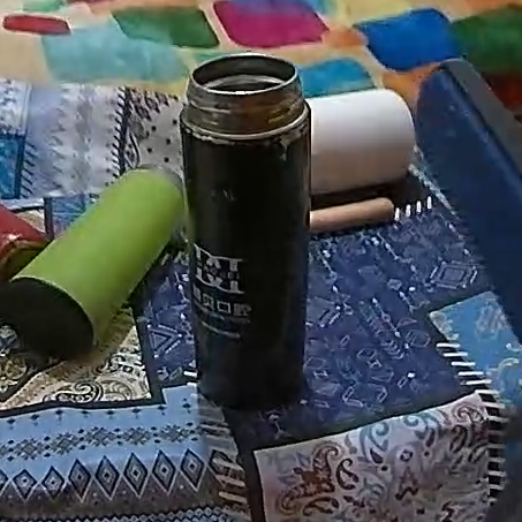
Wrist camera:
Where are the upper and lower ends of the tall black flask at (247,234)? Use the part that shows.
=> (239,53) and (251,411)
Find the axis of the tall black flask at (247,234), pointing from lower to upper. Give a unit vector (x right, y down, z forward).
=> (-0.03, -0.83, -0.56)
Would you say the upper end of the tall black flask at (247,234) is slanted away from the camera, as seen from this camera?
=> no
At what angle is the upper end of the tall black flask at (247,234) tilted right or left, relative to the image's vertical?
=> 2 degrees left
